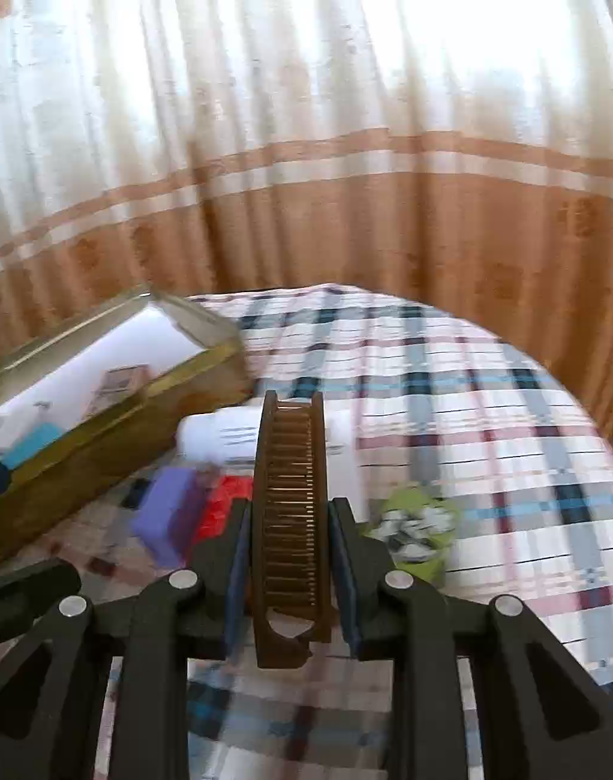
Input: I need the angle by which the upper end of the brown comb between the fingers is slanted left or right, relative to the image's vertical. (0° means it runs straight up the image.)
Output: 0°
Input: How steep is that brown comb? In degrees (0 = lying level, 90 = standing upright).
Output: 14°
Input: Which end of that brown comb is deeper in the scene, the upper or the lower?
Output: upper
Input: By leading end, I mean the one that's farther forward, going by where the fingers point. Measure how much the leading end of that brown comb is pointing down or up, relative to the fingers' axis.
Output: up by 39°
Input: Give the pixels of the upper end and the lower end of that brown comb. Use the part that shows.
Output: (291, 391) and (289, 668)
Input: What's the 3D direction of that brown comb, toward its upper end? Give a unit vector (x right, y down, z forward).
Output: (-0.02, -0.77, 0.64)
